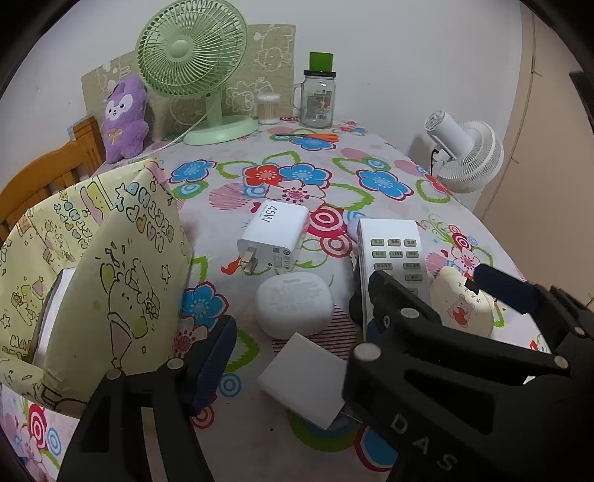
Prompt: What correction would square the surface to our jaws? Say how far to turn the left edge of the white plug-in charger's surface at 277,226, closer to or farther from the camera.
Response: turn it farther from the camera by 2 degrees

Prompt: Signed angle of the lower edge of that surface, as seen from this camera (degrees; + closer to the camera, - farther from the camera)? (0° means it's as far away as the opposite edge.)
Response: 49

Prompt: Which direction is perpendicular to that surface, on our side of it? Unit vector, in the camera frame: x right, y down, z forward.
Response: (0.04, -0.71, -0.70)

